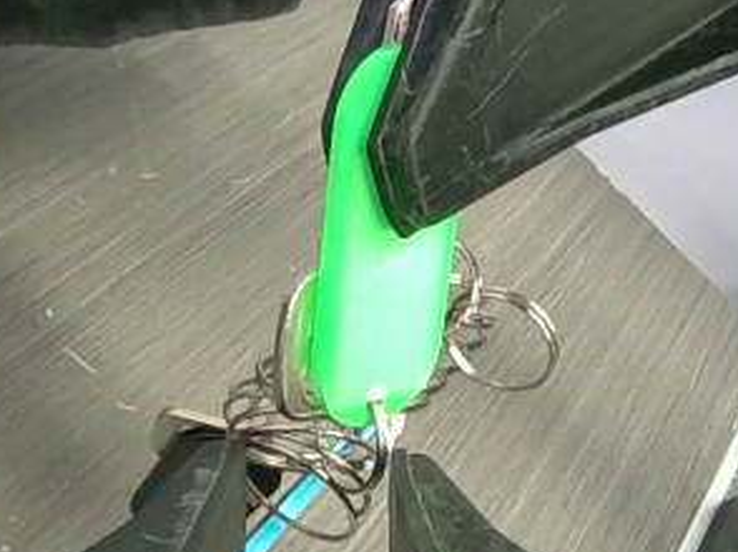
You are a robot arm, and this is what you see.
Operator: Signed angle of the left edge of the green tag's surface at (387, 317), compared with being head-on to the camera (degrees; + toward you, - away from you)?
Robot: 39
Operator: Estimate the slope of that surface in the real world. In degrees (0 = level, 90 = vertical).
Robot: 50 degrees
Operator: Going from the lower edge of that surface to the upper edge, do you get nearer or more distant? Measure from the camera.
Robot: nearer
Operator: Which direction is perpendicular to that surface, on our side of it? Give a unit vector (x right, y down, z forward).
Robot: [0.59, 0.30, -0.75]
